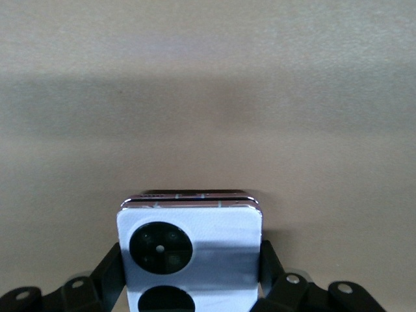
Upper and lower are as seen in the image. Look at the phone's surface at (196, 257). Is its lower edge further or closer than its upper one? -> further
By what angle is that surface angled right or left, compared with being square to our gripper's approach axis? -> right by 3°
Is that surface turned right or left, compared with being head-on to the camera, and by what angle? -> right by 2°
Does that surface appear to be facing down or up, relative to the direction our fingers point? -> down
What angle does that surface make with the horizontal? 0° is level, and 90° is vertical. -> 6°
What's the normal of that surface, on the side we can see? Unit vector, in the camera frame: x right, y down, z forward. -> x=0.06, y=0.25, z=-0.97
